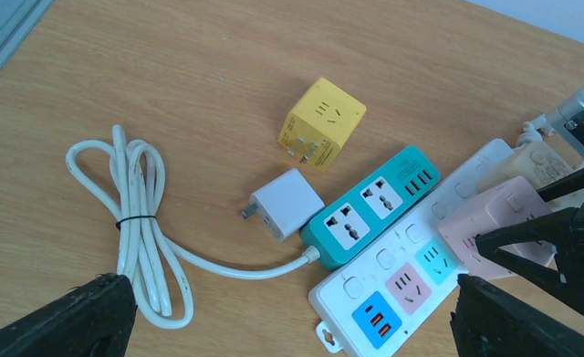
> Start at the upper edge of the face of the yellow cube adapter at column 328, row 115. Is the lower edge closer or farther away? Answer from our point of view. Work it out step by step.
Normal (right, down, forward): x=0.24, y=-0.42, z=-0.88
Result: Closer.
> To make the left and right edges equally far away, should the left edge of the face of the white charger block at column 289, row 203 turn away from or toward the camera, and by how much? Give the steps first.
Normal (right, down, forward): x=0.23, y=-0.41, z=-0.88
Result: Turn it away from the camera by 14°.
